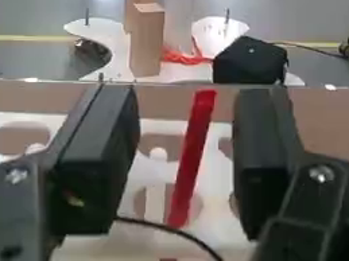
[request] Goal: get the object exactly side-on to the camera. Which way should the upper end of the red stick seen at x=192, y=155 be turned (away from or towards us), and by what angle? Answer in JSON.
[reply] {"turn": "away", "degrees": 45}
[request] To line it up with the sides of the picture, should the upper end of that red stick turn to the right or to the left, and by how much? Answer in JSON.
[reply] {"turn": "left", "degrees": 13}
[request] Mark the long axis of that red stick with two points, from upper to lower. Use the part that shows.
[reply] x=207, y=88 and x=175, y=227
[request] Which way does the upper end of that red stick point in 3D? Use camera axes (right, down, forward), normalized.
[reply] (0.15, -0.73, -0.67)
